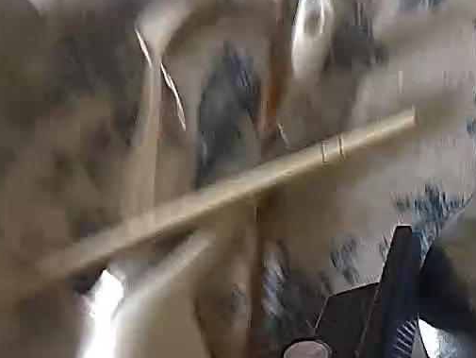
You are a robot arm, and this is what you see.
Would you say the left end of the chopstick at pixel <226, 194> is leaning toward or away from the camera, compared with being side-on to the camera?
away

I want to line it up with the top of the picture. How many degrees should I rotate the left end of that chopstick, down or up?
turn it 23° up

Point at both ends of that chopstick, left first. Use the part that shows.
<38, 274> and <418, 114>

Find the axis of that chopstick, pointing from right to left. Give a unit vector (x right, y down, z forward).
(-0.89, 0.37, 0.27)

